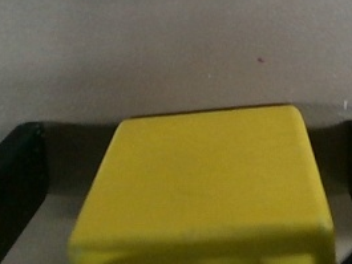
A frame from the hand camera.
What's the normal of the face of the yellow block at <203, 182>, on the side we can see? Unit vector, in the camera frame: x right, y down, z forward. (-0.13, -0.86, -0.49)
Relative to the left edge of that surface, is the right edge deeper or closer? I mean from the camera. Closer
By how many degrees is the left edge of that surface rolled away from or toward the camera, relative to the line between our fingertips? 5 degrees away
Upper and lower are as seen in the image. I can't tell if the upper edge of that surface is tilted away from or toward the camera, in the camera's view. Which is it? Away
